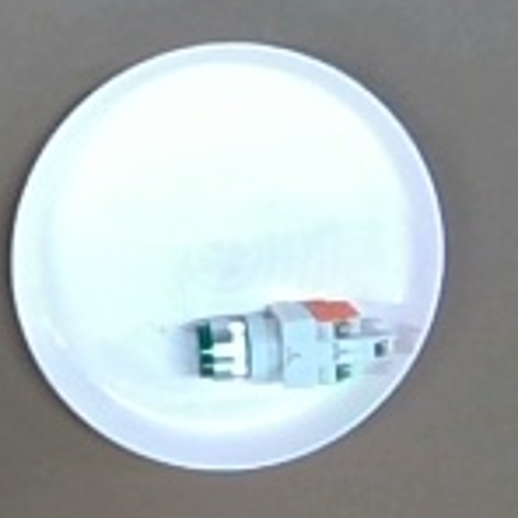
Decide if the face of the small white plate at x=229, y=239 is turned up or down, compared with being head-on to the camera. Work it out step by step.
Normal (right, down, forward): x=0.17, y=0.16, z=-0.97
Result: down
